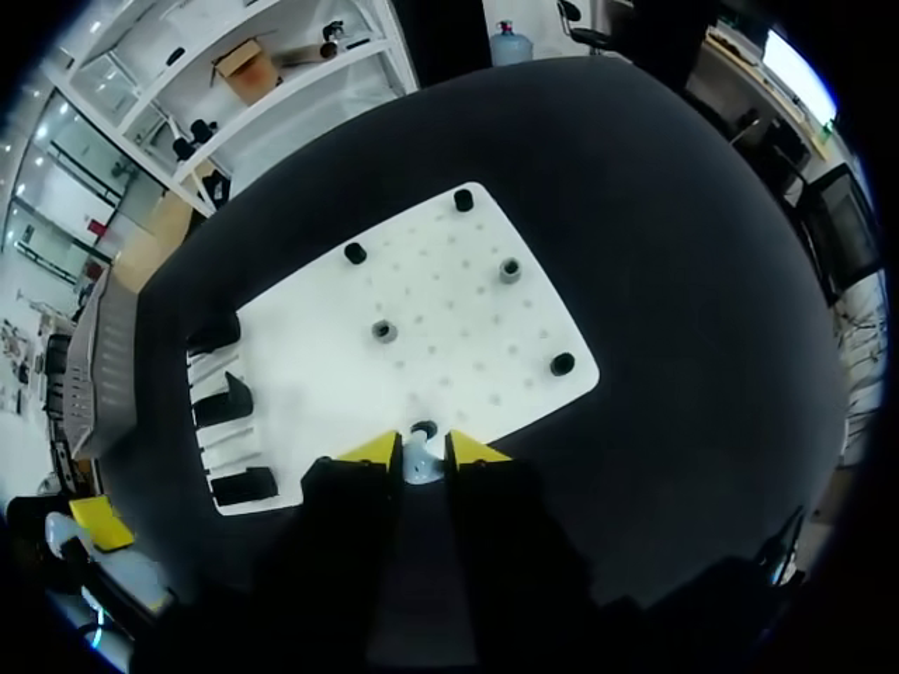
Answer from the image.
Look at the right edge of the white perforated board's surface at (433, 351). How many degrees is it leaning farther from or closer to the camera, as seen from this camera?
Closer by 11 deg.
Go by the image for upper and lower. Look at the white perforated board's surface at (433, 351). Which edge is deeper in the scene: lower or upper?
Upper.
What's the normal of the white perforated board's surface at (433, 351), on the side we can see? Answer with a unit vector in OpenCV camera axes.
(-0.14, -0.25, -0.96)
